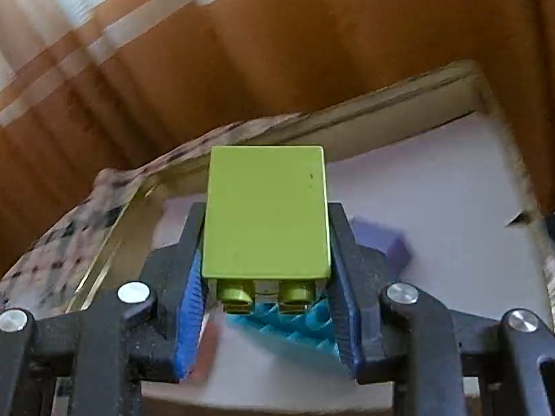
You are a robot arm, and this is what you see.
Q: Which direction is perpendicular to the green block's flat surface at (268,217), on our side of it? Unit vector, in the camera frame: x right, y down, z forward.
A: x=-0.02, y=-0.38, z=-0.92
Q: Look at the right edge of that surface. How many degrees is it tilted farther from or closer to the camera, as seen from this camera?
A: closer by 3°
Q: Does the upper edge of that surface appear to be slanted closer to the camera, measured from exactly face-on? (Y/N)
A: N
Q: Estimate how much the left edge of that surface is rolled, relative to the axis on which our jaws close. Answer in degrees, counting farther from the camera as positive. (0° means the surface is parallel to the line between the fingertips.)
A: 3
